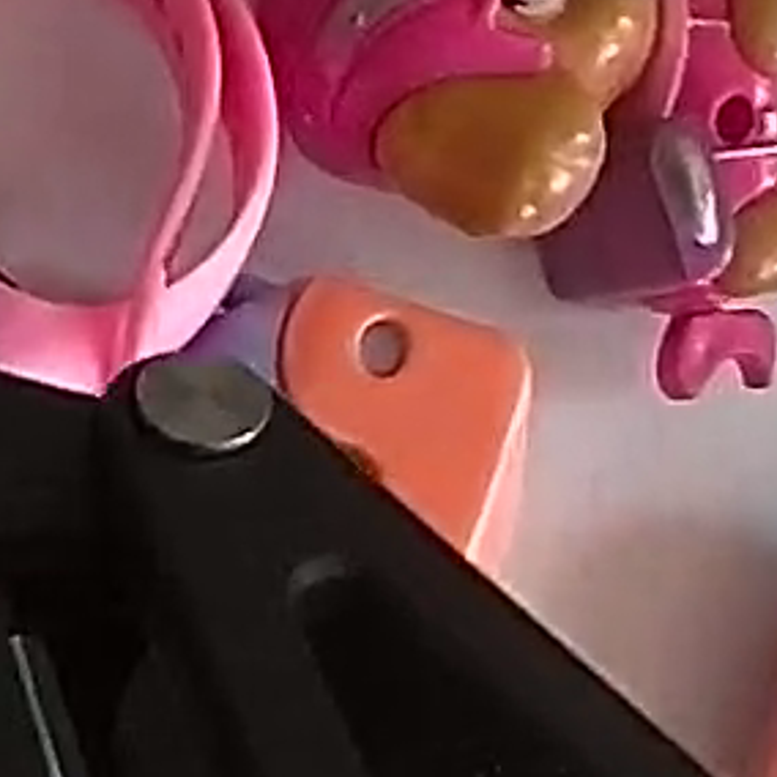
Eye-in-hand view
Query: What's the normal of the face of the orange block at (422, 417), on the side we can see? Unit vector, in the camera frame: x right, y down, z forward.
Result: (0.32, -0.12, -0.94)
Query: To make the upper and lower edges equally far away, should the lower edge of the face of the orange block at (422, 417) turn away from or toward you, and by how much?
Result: turn it 6° away from me
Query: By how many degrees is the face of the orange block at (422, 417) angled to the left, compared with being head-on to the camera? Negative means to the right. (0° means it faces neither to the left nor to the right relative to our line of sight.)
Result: -20
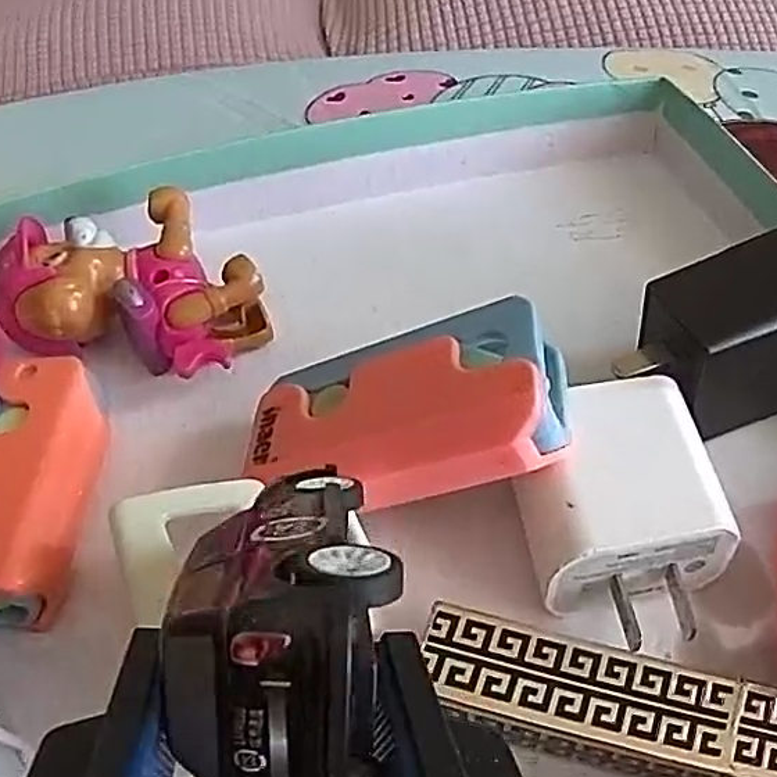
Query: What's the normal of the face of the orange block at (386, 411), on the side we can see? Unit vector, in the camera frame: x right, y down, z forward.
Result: (-0.47, -0.63, -0.62)
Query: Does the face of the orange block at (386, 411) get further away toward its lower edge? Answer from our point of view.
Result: no
